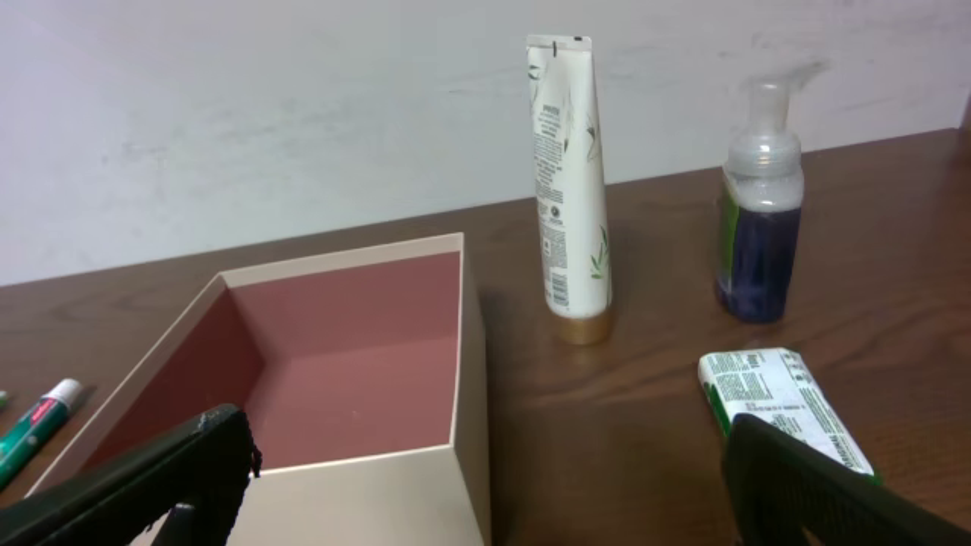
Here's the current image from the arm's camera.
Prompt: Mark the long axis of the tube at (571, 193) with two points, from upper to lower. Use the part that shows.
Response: (556, 31) and (585, 343)

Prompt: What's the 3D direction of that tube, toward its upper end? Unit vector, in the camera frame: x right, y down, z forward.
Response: [-0.16, -0.88, -0.44]

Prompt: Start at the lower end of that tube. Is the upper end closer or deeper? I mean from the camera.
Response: Closer

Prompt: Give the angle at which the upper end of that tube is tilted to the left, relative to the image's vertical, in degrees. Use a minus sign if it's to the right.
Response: 5

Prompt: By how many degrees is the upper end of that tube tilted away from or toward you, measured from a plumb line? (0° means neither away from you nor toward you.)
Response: Away from me by 5 degrees

